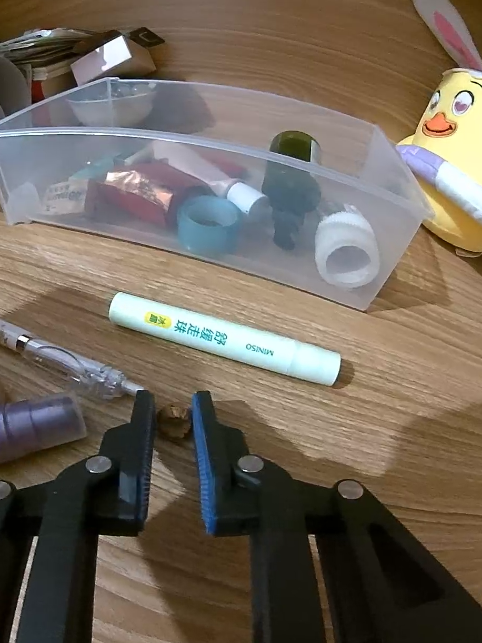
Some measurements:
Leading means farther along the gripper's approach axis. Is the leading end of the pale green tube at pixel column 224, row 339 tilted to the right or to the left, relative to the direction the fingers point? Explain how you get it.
Ends: left column 110, row 306; right column 339, row 371
Axis, right to left (right, down, forward): [-0.96, -0.27, 0.01]
Fingers: [-0.22, -0.26, 0.94]
Result: to the left
